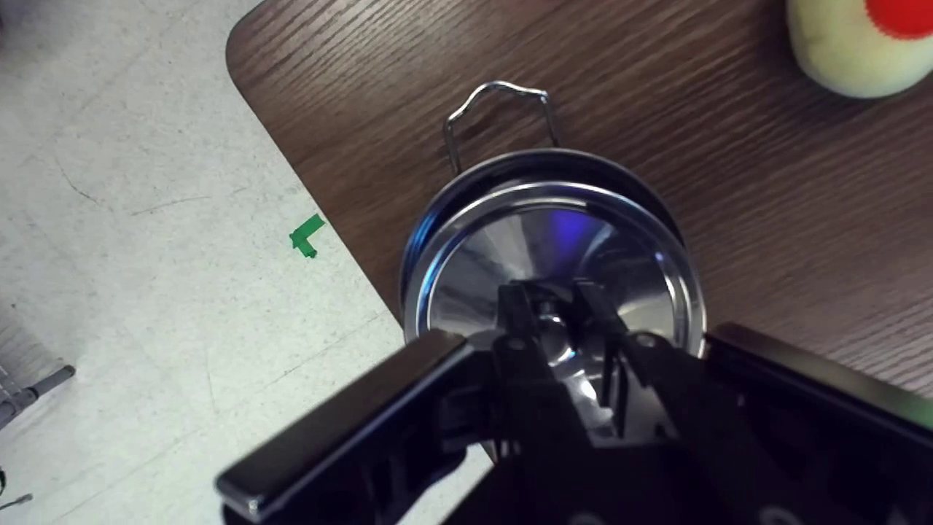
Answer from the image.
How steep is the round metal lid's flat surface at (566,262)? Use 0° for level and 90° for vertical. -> 2 degrees
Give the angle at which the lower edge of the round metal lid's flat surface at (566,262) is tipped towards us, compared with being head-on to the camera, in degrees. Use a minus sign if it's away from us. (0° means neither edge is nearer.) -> -15
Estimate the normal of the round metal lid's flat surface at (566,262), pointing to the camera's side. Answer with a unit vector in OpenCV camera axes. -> (-0.11, 0.26, -0.96)
